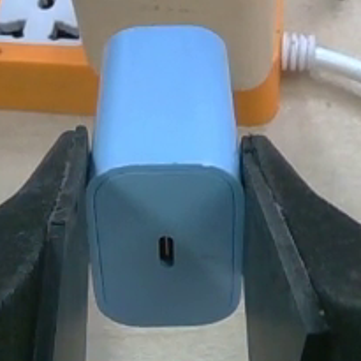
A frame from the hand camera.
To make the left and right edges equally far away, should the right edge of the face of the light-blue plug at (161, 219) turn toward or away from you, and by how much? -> turn it away from me by 1 degree
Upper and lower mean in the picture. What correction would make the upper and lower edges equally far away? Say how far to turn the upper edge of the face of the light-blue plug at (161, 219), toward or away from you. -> turn it away from me by 45 degrees
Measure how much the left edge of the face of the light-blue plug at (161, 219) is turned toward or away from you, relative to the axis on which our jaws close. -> 0 degrees
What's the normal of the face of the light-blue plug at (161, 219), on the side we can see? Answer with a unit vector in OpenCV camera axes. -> [0.01, 0.67, -0.74]
